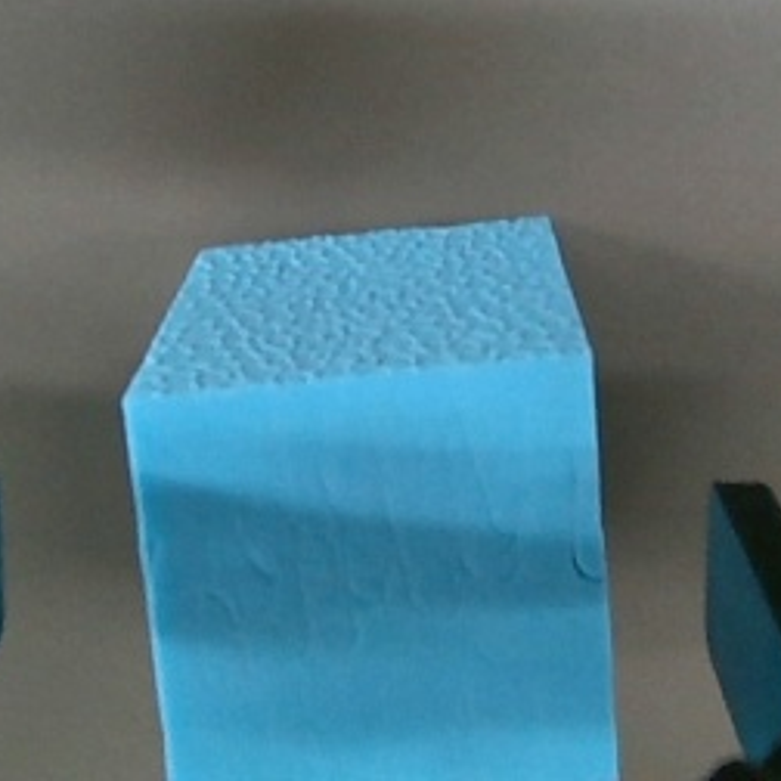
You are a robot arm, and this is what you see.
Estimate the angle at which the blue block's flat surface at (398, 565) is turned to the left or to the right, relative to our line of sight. 2° left
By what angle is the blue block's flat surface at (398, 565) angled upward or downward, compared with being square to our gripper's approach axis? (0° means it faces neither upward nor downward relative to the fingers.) 3° down
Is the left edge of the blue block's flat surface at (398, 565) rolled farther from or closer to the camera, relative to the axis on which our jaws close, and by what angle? 1° farther
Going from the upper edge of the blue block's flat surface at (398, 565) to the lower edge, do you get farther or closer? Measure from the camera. farther
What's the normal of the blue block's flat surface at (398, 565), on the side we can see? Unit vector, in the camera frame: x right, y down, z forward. (-0.04, 0.41, -0.91)
